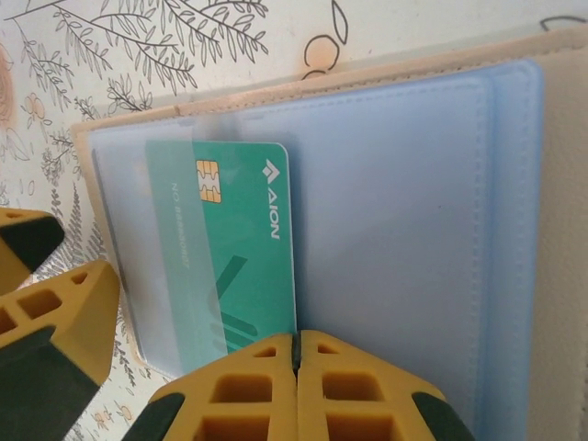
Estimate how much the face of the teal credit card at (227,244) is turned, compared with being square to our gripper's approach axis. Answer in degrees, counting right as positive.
-38

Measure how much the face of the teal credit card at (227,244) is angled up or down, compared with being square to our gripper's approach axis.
9 degrees up

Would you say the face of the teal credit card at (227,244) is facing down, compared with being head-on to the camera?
yes

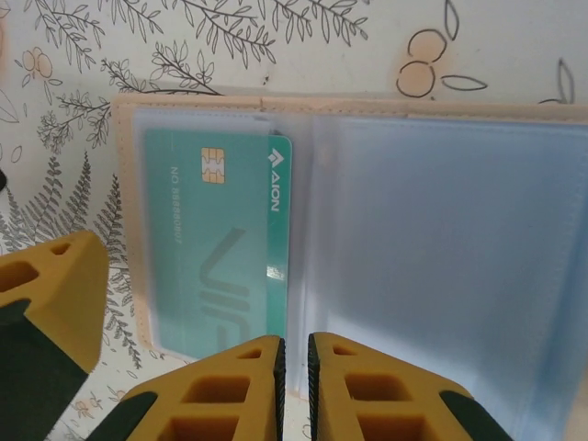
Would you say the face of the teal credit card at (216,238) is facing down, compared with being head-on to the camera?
yes

